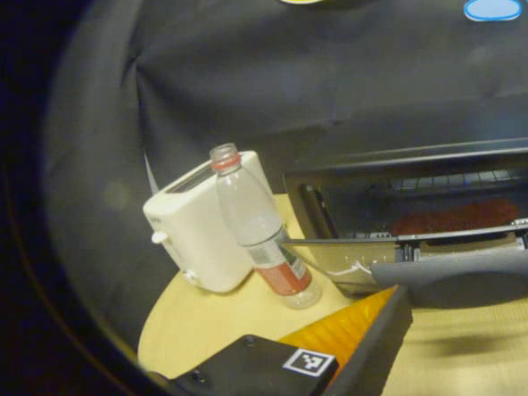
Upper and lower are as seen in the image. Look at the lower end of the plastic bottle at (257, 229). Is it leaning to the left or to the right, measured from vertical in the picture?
To the right.
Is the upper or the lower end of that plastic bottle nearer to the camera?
The upper end.
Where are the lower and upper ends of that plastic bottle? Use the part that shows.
(308, 307) and (222, 145)
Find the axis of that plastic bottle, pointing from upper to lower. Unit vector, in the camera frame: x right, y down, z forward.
x=0.37, y=0.91, z=0.18
